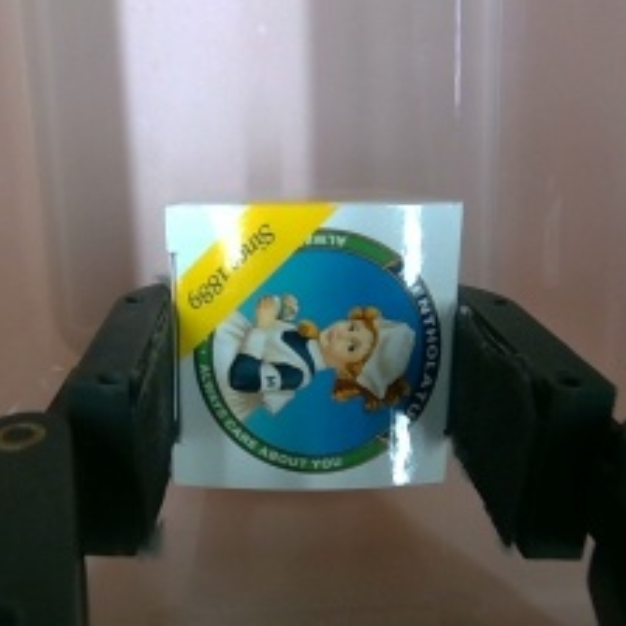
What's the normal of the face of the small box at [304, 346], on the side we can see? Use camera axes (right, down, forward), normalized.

x=0.06, y=0.13, z=-0.99

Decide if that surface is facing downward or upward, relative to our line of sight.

down

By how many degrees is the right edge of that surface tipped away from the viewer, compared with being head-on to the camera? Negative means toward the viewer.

3

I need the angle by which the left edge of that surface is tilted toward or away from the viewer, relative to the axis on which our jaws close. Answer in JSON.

{"direction": "away", "degrees": 2}

